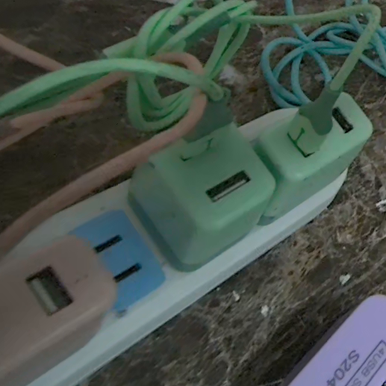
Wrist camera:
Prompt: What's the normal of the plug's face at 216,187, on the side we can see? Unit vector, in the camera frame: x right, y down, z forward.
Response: x=0.11, y=-0.31, z=-0.94

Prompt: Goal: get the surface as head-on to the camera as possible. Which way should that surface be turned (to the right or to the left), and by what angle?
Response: Turn it to the left by 8°.

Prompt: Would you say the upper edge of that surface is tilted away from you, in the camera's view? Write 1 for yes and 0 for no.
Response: 1

